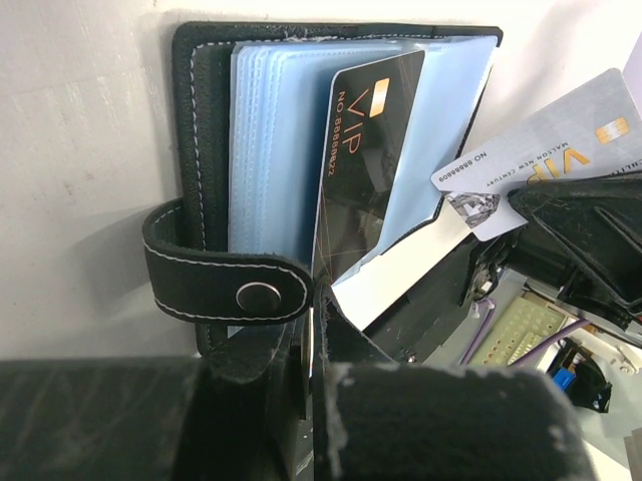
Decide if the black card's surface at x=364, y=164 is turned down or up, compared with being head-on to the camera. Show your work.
Normal (right, down, forward): (0.76, 0.45, -0.46)
Result: Down.
